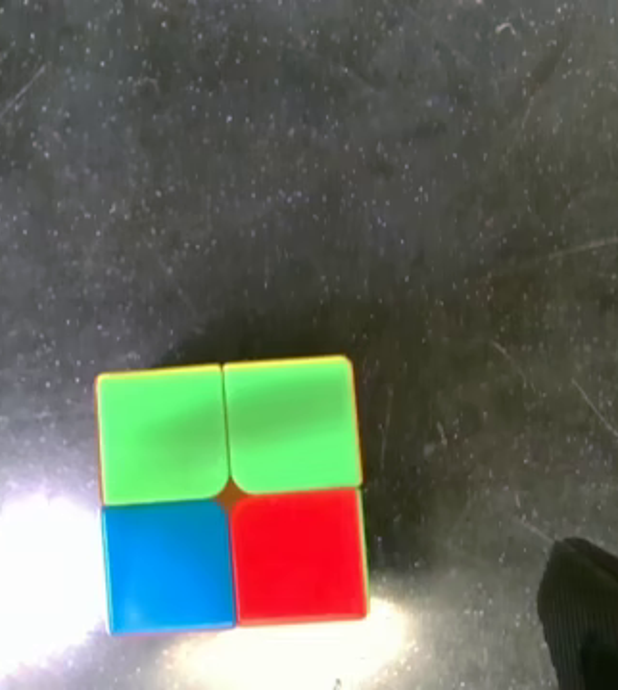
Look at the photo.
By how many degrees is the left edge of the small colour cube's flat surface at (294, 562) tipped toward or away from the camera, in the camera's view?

toward by 3°

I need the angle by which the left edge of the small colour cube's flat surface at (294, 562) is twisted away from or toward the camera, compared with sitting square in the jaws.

away by 1°

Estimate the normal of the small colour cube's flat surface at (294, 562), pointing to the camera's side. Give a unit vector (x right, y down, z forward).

[0.08, -0.03, -1.00]

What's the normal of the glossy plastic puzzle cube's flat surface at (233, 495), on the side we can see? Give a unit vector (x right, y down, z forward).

[0.08, -0.05, -1.00]

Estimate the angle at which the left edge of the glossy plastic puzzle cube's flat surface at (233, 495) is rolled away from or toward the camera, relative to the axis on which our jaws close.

away by 1°

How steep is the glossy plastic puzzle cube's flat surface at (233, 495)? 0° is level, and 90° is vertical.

1°

